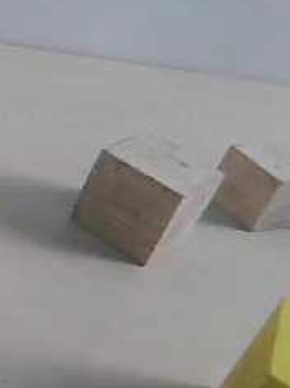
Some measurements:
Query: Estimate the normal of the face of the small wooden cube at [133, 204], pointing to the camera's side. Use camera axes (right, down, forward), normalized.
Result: [-0.45, 0.28, -0.85]
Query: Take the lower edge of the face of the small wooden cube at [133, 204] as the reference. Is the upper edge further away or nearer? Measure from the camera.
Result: nearer
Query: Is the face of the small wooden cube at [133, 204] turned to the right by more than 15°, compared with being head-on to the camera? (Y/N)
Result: N
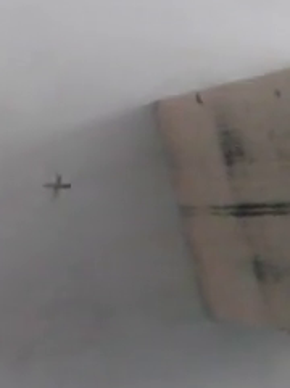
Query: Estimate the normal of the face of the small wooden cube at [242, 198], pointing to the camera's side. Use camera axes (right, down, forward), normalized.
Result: [-0.83, 0.28, -0.48]
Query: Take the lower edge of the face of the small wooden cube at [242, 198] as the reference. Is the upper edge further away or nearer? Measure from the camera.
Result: nearer
